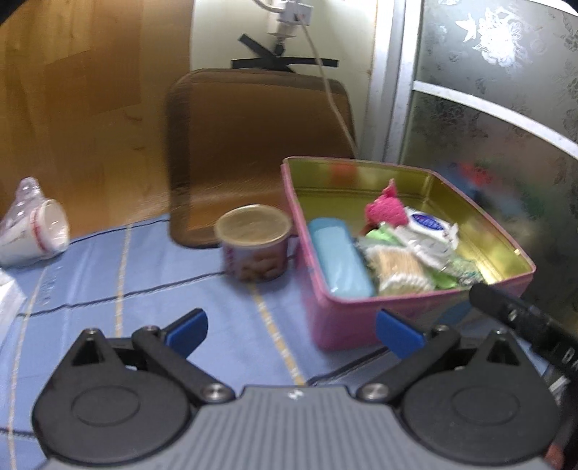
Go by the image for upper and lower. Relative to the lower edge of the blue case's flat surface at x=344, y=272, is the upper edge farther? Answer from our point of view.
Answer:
Yes
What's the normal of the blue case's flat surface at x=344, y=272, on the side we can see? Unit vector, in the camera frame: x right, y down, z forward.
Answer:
[0.03, -0.84, -0.53]
